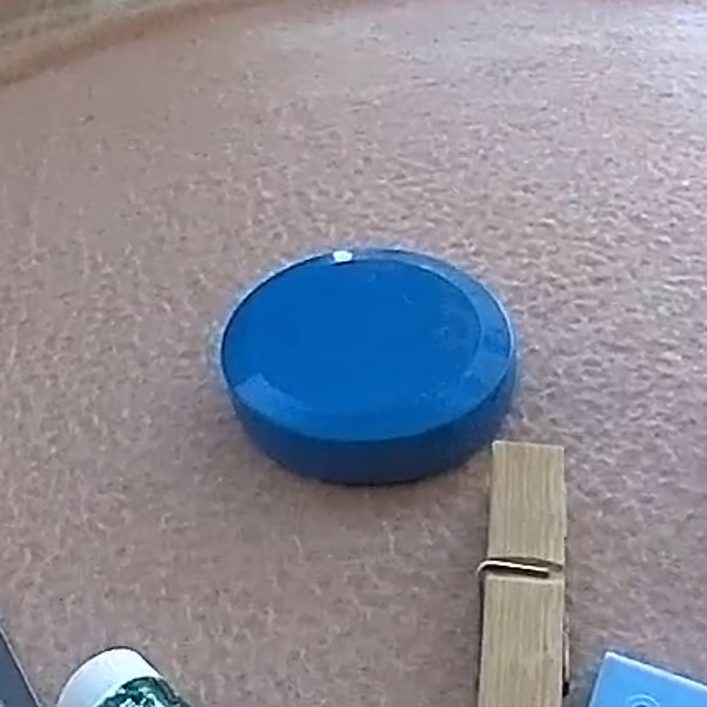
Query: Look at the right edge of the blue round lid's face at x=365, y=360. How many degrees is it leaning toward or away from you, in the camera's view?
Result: Toward me by 8°.
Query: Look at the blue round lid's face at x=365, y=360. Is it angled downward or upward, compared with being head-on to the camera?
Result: Upward.
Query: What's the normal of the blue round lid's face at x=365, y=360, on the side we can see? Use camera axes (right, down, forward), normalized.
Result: (-0.11, -0.68, -0.73)
